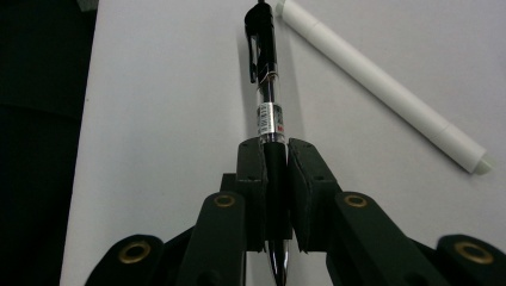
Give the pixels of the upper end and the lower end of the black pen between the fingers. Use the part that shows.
x=258, y=0 and x=284, y=285

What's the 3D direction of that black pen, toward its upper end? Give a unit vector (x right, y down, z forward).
(-0.06, -0.93, 0.35)

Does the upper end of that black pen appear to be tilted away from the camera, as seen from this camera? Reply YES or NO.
YES

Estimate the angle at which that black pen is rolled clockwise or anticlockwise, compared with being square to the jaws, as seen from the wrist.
Anticlockwise by 5 degrees

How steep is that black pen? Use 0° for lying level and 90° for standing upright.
0 degrees

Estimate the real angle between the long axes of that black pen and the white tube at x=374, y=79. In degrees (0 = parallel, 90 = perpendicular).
39 degrees

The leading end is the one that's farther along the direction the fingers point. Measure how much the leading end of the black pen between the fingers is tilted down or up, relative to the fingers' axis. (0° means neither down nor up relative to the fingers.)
Up by 51 degrees

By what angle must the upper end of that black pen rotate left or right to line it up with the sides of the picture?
Turn it right by 5 degrees

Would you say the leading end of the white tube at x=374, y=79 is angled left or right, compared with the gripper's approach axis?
Left

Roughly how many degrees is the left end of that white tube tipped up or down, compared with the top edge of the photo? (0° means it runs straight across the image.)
Up by 39 degrees

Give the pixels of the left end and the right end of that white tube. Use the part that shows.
x=278, y=3 and x=488, y=170

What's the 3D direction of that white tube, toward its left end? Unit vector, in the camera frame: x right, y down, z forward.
(-0.68, -0.69, 0.25)

